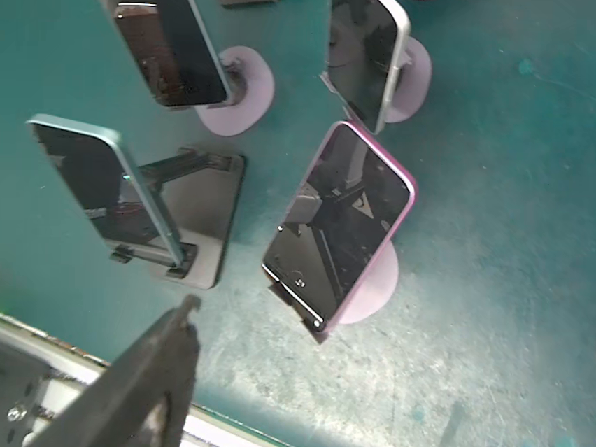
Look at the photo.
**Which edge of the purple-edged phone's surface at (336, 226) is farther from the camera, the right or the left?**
the left edge

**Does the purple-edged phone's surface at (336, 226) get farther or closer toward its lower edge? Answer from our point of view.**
farther

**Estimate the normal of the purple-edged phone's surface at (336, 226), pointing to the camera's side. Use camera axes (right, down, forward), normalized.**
x=-0.64, y=0.35, z=-0.69

